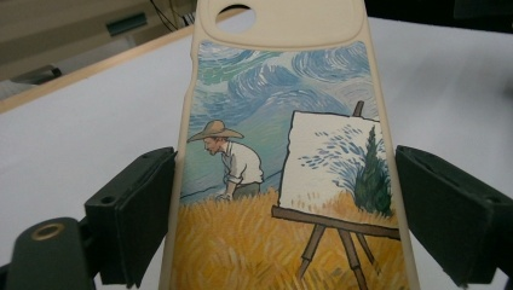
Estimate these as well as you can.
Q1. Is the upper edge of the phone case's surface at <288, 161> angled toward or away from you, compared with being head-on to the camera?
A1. Away from me

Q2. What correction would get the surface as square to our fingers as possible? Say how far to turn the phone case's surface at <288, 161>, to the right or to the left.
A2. Turn it to the right by 2 degrees

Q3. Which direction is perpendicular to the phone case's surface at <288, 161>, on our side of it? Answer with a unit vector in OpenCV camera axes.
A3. x=-0.03, y=-0.36, z=-0.93

